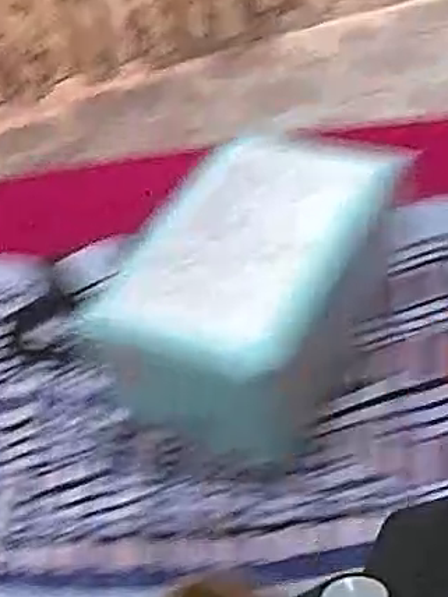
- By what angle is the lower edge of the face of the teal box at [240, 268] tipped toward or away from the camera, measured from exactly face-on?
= 49° toward
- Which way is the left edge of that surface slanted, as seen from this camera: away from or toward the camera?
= Away
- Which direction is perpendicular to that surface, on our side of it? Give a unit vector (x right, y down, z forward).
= x=-0.20, y=-0.72, z=-0.67
